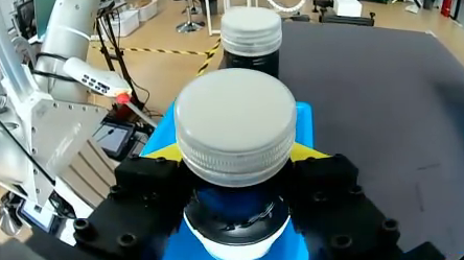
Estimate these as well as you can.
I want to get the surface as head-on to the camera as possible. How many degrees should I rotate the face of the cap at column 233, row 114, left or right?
Turn it right by 1 degree.
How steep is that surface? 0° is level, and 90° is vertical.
11 degrees.
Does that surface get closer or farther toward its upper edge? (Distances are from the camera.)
Farther.
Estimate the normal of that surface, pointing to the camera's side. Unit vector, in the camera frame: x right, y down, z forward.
x=-0.03, y=-0.52, z=-0.86
